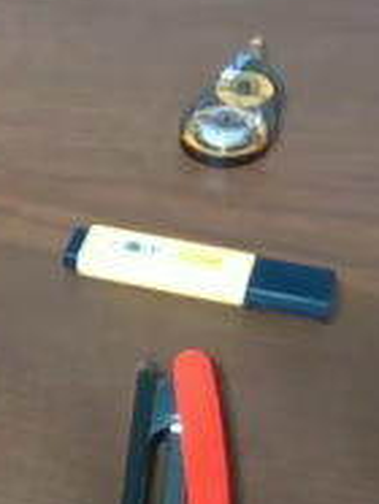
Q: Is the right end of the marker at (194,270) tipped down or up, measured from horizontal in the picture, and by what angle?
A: 10° down.
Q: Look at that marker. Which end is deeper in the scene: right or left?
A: Left.
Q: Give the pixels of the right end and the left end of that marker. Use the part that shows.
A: (335,294) and (65,247)
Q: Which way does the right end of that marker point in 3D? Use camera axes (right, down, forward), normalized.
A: (0.97, 0.18, -0.17)
